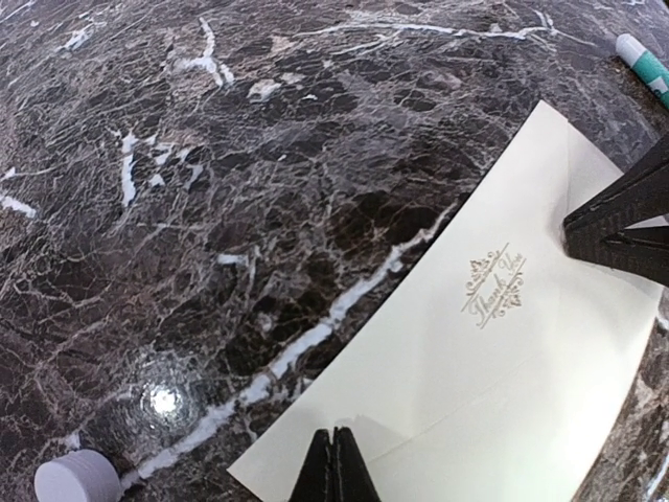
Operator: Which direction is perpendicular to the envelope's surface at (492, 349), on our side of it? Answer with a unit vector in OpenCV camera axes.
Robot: (0.04, -0.35, -0.94)
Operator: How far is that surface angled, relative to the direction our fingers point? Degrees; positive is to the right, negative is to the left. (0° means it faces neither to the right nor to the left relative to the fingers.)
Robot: 3
